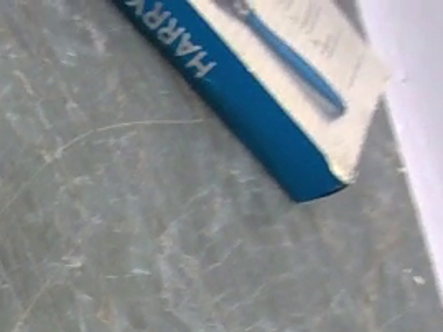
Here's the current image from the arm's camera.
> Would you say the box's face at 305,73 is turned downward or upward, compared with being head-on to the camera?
up
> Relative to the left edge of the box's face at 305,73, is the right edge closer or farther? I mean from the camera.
farther
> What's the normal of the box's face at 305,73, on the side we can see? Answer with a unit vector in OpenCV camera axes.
x=0.71, y=-0.41, z=-0.57
